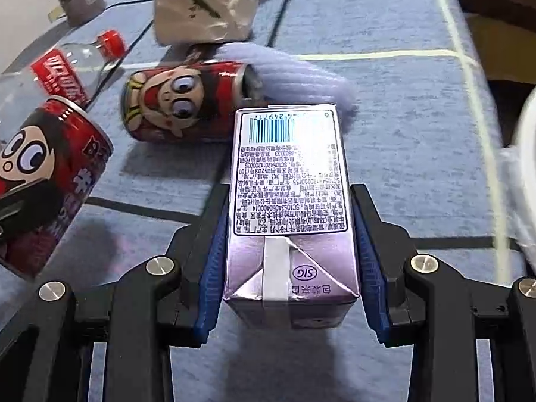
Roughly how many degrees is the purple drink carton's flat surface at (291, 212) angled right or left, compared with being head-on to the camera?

2 degrees left.

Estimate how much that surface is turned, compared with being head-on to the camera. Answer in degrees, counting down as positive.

-26

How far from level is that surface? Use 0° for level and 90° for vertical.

9 degrees.

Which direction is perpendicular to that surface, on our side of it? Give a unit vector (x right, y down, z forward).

(-0.09, -0.47, -0.88)

